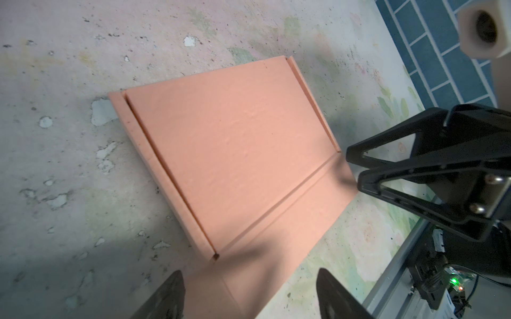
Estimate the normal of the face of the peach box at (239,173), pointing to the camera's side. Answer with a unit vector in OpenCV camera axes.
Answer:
x=0.48, y=-0.32, z=-0.82
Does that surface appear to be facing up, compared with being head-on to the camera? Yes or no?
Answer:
Yes
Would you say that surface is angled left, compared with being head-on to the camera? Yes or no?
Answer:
No
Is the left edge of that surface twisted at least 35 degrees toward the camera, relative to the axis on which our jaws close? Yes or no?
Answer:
No
